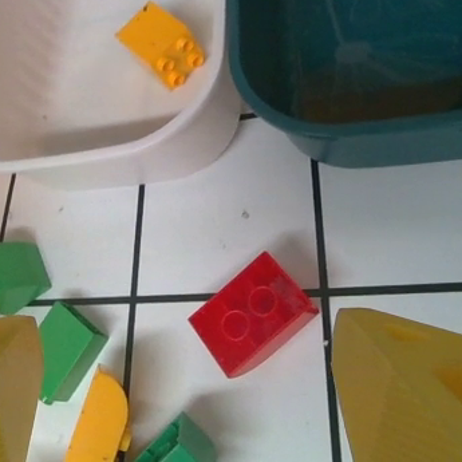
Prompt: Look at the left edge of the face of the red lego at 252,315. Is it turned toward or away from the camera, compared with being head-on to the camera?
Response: Away

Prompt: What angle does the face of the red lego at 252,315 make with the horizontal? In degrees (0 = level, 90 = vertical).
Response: 1 degree

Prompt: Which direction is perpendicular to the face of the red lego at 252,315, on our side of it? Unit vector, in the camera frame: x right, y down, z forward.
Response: [-0.30, -0.27, -0.92]

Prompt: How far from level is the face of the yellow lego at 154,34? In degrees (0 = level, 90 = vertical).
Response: 1 degree

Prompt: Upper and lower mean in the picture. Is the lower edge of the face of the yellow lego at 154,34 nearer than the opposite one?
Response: Yes

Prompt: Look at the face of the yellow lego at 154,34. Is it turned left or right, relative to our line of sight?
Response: Left

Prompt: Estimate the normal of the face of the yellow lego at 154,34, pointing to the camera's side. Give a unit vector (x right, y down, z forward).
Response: [-0.33, -0.26, -0.91]

